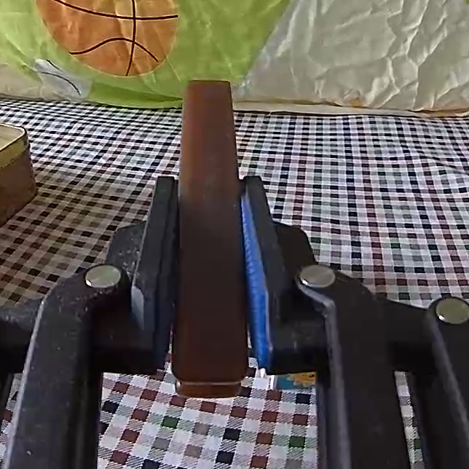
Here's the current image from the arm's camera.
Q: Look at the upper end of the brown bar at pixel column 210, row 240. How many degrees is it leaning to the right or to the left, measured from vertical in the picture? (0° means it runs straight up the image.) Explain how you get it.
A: Ends: upper column 210, row 81; lower column 209, row 397
Result: 0°
